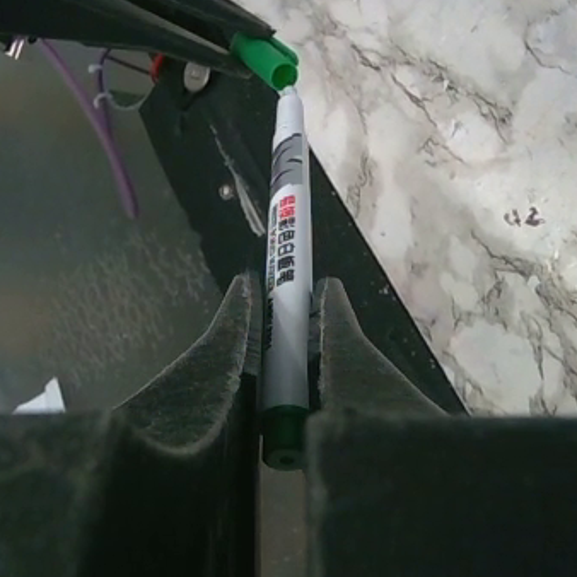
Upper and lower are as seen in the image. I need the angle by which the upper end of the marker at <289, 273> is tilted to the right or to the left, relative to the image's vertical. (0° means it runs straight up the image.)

2° to the right

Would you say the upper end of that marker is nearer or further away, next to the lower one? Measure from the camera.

Further away

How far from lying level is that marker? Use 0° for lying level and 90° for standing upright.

35°

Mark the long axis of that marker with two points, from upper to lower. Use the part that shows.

<294, 88> and <284, 468>

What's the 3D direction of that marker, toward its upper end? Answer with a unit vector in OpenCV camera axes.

x=0.02, y=-0.66, z=0.75

